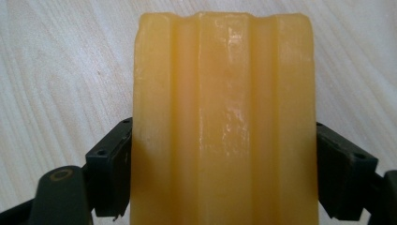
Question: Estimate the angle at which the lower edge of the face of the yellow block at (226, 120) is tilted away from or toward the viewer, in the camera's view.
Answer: Toward by 1 degree

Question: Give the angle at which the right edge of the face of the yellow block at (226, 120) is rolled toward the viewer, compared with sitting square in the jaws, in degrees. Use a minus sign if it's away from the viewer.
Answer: 1

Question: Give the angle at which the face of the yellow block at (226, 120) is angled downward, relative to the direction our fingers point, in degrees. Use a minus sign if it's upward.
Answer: -20

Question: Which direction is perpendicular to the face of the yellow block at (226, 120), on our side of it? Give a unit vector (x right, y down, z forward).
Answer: (-0.02, -0.06, -1.00)

